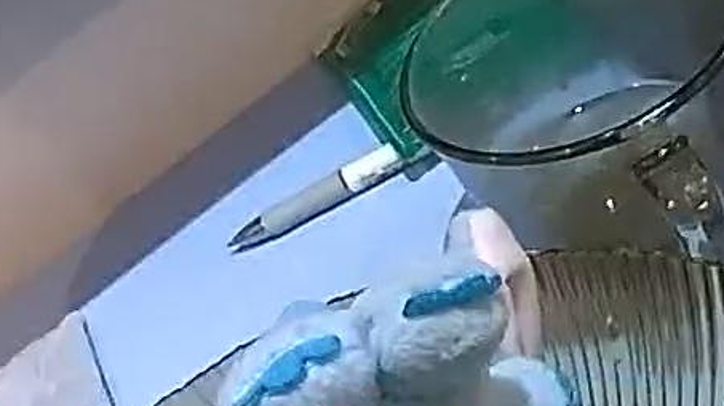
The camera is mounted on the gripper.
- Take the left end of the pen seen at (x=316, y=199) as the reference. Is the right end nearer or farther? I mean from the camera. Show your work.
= Ends: right (x=406, y=151); left (x=228, y=248)
Axis, left to right (right, down, forward): [0.86, -0.46, -0.23]
Result: Nearer
